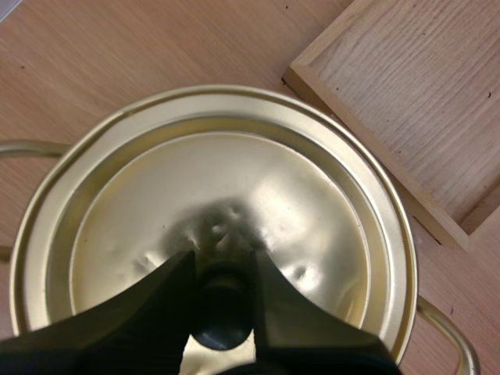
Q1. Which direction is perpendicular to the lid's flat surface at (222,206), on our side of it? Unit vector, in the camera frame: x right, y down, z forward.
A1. (0.04, 0.09, -1.00)

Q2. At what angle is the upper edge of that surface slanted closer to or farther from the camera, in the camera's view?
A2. closer by 9°

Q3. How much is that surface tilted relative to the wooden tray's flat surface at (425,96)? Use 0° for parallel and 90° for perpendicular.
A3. 2°

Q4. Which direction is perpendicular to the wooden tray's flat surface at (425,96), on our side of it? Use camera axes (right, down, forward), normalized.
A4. (0.05, 0.06, -1.00)

